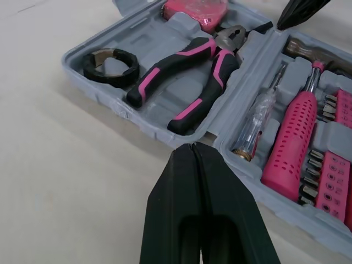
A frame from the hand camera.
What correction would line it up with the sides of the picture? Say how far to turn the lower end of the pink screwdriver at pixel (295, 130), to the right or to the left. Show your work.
Ends: lower (274, 193); upper (318, 61)
Result: Turn it right by 19°.

